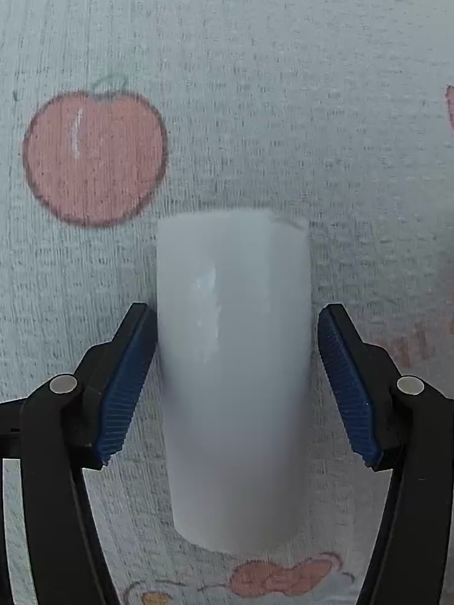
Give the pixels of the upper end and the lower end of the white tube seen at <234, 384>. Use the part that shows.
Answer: <236, 209> and <235, 554>
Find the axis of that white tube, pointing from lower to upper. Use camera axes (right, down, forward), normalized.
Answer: x=0.01, y=-0.99, z=-0.11
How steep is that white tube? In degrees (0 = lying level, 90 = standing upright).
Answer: 3°
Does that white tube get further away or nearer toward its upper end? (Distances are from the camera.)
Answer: nearer
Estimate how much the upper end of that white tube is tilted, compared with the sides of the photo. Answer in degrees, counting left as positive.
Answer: 0
